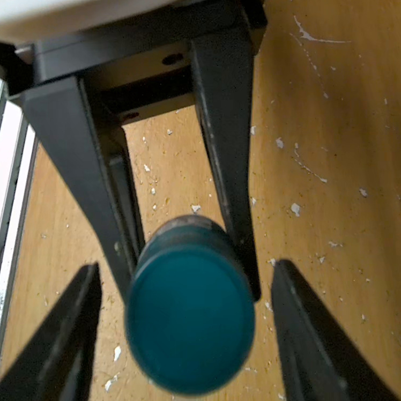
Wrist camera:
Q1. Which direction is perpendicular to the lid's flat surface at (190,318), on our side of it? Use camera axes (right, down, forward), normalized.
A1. [-0.04, 0.20, -0.98]

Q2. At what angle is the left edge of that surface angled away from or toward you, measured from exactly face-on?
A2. Away from me by 5°

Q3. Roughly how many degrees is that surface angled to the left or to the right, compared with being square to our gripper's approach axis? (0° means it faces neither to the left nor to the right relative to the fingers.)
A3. To the left by 7°

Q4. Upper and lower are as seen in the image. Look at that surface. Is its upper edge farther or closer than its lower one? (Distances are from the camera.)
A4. Closer

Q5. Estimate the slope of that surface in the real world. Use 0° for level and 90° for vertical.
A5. 17°

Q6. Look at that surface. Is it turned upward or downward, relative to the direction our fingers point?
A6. Upward

